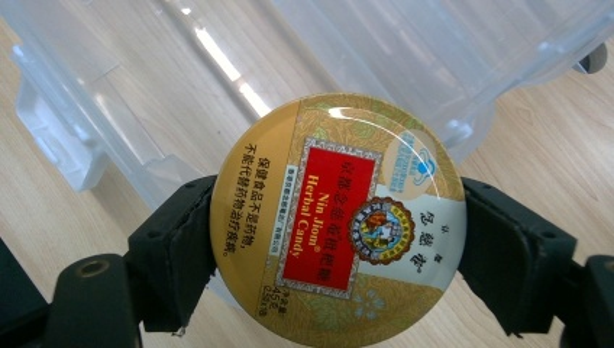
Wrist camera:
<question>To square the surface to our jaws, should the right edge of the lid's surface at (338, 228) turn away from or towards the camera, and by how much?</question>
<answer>Turn it 1 degree away from the camera.</answer>
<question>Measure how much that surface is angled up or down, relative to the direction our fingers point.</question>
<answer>16 degrees up.</answer>
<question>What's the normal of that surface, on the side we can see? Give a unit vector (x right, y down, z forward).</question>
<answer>[-0.01, 0.02, -1.00]</answer>
